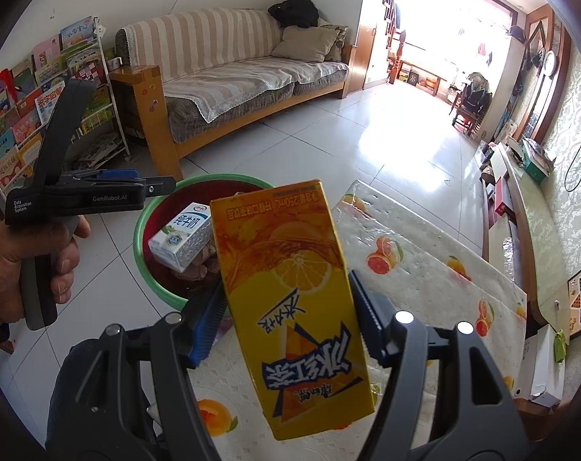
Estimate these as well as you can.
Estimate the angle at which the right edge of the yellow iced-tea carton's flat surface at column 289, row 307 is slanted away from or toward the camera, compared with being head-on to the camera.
1 deg away
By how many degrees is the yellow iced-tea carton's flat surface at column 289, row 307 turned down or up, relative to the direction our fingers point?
33 deg up
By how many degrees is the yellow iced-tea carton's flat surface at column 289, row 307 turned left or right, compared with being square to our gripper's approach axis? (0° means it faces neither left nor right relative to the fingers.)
1 deg right
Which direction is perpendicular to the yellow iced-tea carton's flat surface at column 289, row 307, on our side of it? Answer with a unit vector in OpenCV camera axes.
x=0.02, y=-0.25, z=-0.97
